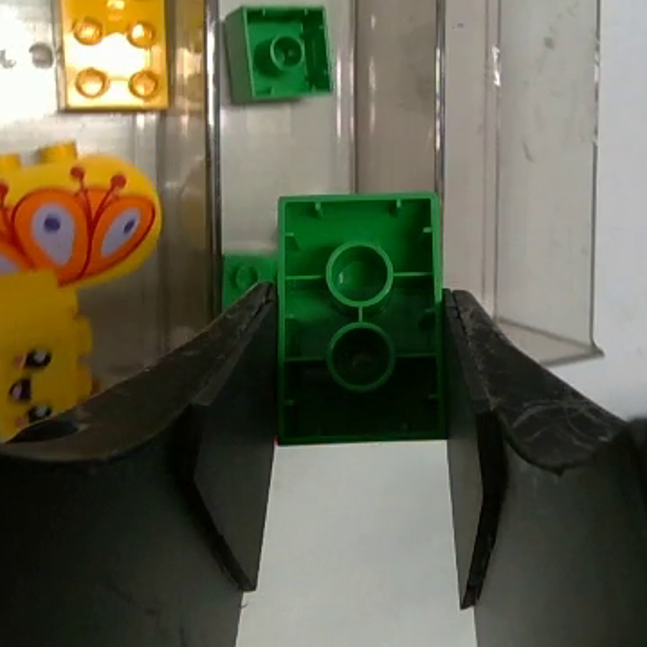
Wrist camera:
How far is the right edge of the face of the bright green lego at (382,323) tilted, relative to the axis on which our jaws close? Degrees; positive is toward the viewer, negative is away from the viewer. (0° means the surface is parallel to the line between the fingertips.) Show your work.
Normal (right, down, forward): [-0.03, -0.09, -1.00]
Line between the fingertips: [0.99, 0.01, -0.10]
Result: -4
